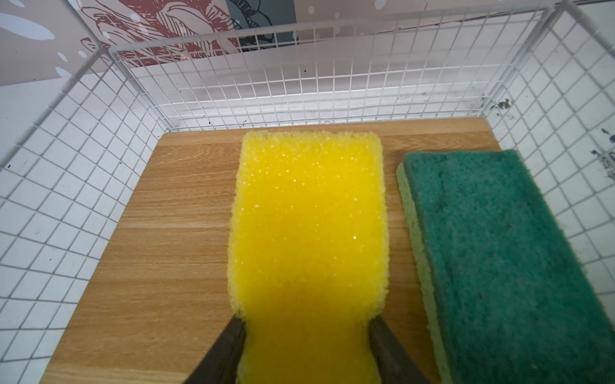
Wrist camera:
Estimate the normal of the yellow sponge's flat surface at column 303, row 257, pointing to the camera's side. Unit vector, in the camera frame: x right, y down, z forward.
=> [-0.06, -0.30, -0.95]
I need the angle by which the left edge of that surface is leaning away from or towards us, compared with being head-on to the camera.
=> 4° away
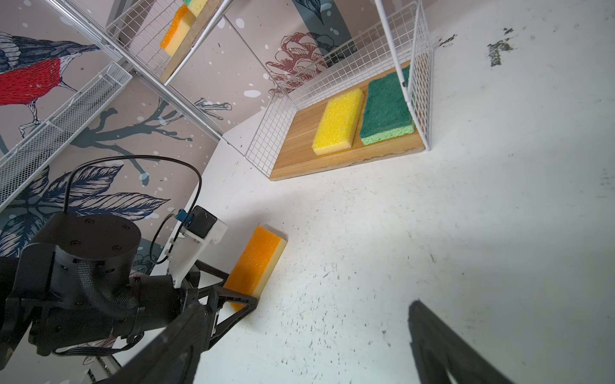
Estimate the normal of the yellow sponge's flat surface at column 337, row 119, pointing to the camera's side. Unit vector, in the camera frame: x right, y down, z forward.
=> [-0.57, -0.53, -0.63]
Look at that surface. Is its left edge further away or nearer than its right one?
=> Further away
